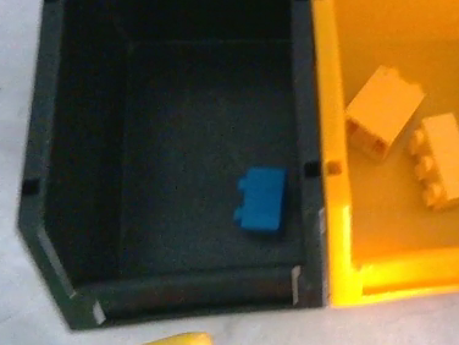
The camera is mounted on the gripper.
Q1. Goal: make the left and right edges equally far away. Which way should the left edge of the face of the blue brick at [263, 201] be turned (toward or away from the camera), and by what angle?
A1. turn it 6 degrees toward the camera

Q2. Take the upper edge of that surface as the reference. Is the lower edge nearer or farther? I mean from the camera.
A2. nearer

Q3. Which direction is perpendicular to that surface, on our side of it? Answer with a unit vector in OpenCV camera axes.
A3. (-0.16, -0.30, -0.94)

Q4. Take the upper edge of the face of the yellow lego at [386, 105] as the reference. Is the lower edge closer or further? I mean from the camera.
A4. closer

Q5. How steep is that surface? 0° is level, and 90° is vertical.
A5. 0 degrees

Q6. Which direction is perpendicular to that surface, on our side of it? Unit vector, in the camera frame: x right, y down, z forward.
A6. (-0.14, -0.30, -0.94)

